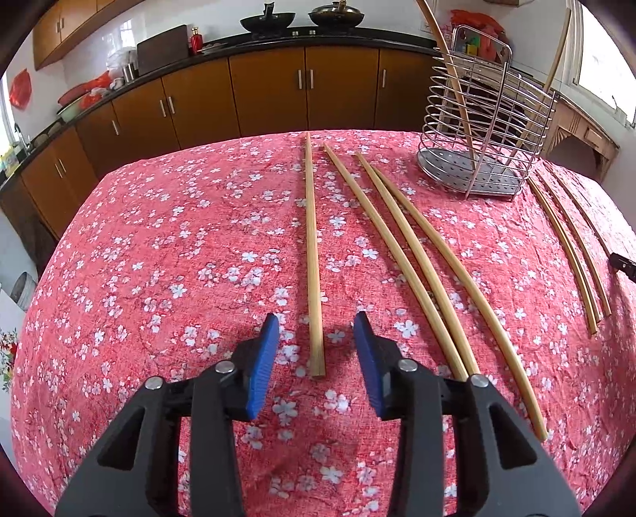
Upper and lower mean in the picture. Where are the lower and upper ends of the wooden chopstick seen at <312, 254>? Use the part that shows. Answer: <318, 376> and <307, 131>
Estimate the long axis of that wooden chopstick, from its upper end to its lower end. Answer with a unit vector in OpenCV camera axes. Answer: [0.05, 0.78, -0.62]
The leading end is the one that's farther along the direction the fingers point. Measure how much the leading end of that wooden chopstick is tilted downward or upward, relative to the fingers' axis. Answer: upward by 36°
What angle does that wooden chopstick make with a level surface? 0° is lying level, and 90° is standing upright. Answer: 0°
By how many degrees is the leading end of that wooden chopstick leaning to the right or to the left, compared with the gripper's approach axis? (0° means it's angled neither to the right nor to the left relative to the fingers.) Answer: to the left by 3°
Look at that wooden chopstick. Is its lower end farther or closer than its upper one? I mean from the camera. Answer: closer
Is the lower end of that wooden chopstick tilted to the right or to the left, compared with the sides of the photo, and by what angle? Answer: to the right by 2°
